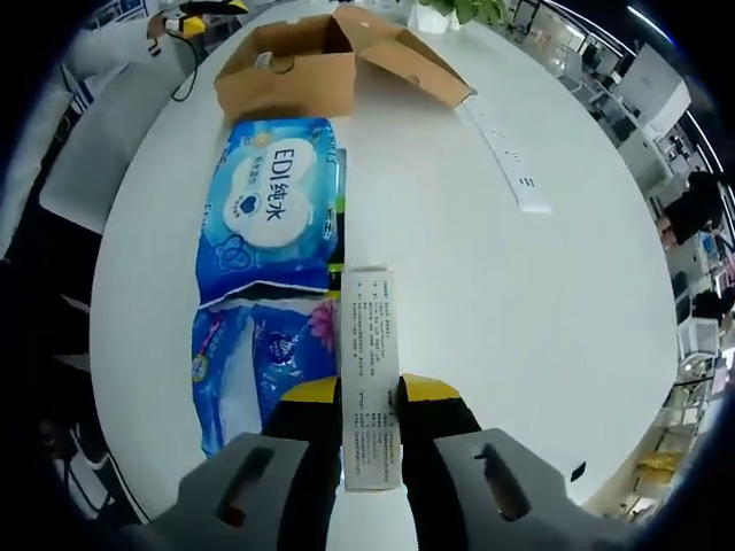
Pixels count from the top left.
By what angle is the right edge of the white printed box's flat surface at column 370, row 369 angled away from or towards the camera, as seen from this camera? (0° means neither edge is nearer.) Away from the camera by 1°.
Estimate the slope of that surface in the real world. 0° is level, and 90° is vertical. 8°.
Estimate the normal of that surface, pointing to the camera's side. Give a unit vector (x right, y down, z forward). (0.01, -0.41, -0.91)
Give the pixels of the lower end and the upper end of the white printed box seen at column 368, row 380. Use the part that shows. column 374, row 491 and column 363, row 267
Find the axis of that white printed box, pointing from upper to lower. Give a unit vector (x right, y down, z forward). (0.04, 0.91, -0.41)
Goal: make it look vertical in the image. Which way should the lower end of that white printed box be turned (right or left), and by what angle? Turn it left by 3°.
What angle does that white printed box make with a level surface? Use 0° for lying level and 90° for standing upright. 7°.
